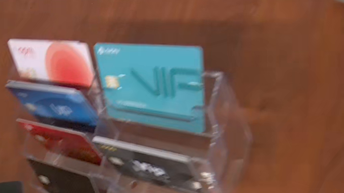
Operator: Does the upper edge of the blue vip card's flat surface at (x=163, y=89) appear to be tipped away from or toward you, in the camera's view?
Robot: Toward me.
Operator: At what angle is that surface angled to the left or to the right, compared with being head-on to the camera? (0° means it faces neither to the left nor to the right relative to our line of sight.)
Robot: 33 deg to the left.
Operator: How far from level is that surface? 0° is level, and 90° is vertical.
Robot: 51 deg.
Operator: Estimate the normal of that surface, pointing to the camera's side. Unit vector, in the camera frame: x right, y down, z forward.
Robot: x=-0.49, y=0.38, z=-0.78
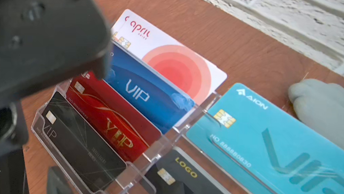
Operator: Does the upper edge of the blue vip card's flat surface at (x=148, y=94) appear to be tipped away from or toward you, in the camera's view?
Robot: Toward me.
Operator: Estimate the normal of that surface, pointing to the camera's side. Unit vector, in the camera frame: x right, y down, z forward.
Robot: x=-0.33, y=0.38, z=-0.86
